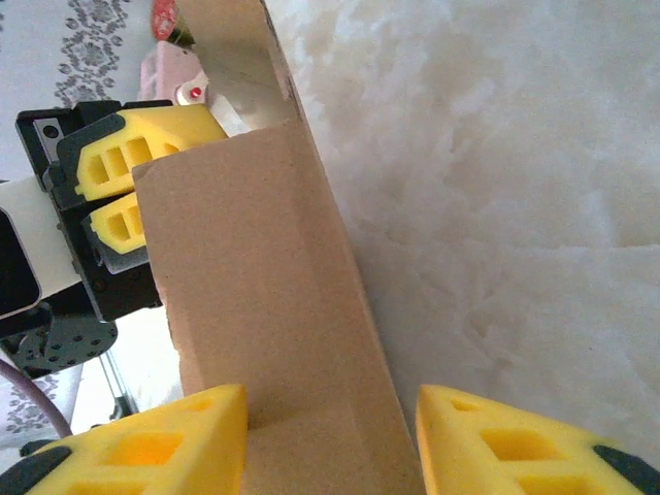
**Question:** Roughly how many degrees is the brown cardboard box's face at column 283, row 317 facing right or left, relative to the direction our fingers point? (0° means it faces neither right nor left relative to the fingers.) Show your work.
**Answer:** Normal (right, down, forward): x=-0.10, y=-0.19, z=-0.98
Fingers: x=0.00, y=-0.42, z=0.91
Result: 7° left

